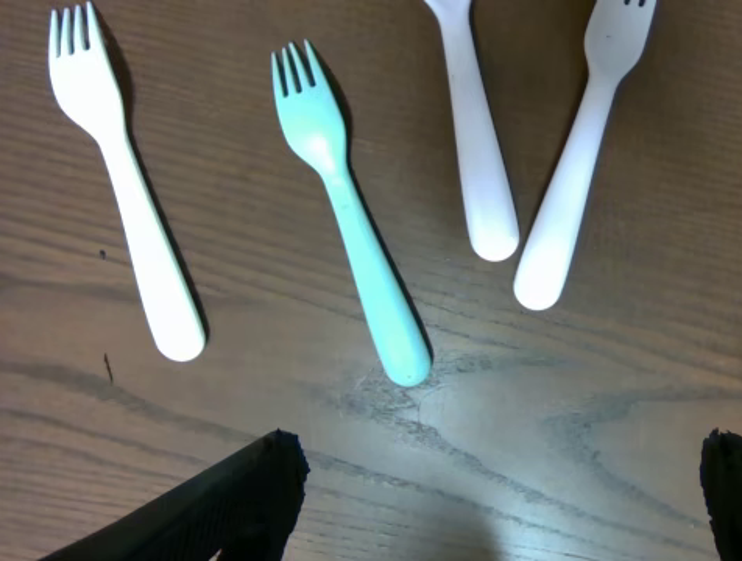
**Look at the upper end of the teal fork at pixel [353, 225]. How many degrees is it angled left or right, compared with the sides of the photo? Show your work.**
Ends: upper [283, 46]; lower [417, 384]
Result: left by 22 deg

